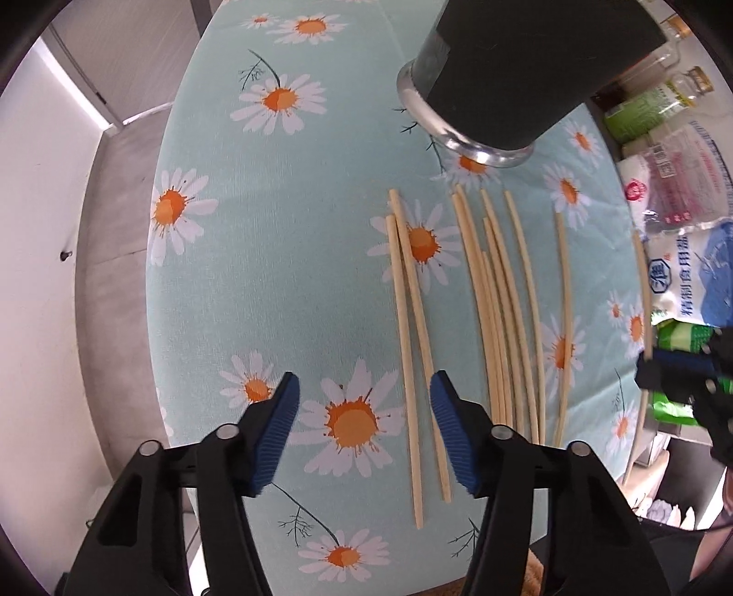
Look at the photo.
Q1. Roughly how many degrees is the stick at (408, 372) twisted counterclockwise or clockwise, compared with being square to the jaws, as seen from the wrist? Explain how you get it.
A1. Ends: upper (390, 215); lower (418, 528)
Axis, lower to upper (right, down, forward): [-0.11, -0.99, 0.07]
Fingers: [-0.01, -0.23, 0.97]
Result: 7° counterclockwise.

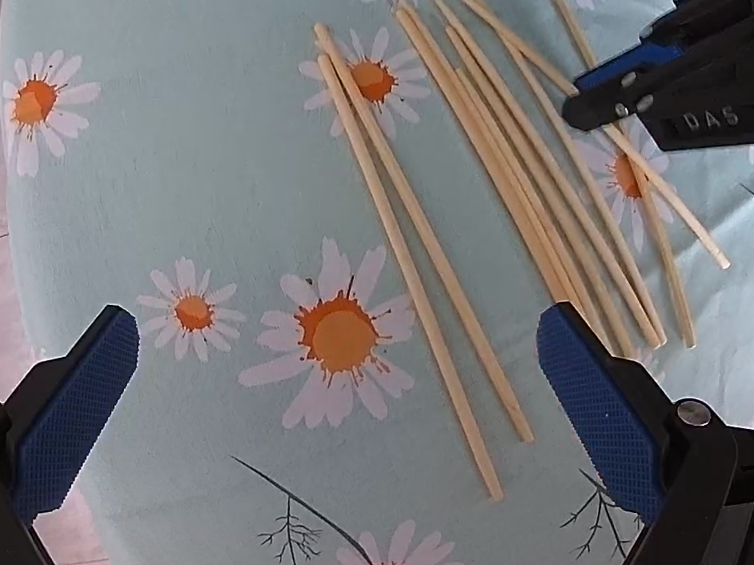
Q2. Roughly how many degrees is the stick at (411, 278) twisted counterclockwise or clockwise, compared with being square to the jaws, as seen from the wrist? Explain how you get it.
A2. Ends: upper (321, 54); lower (497, 500)
Axis, lower to upper (right, down, forward): [-0.36, -0.93, 0.05]
Fingers: [-0.07, -0.47, 0.88]
Result: 24° counterclockwise.

